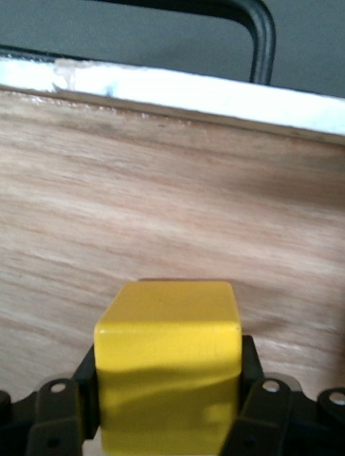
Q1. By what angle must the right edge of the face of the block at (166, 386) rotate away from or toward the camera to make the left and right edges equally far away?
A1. Turn it 3 degrees away from the camera

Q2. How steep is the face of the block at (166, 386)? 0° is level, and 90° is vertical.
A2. 8 degrees

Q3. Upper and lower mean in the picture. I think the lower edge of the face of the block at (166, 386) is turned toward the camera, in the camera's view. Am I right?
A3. No

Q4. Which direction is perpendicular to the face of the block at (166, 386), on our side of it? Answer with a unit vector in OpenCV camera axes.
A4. x=-0.03, y=0.11, z=-0.99

